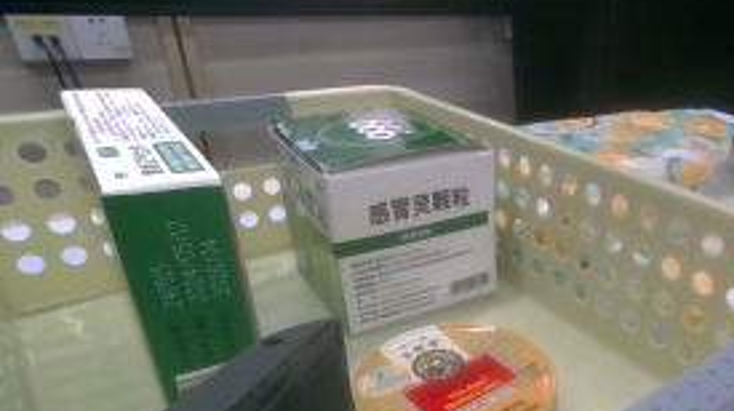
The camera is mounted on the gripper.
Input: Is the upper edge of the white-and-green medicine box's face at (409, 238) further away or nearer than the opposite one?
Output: nearer
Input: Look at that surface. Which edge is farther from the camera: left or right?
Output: the right edge
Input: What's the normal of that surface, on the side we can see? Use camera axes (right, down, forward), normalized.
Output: (0.34, 0.29, -0.89)
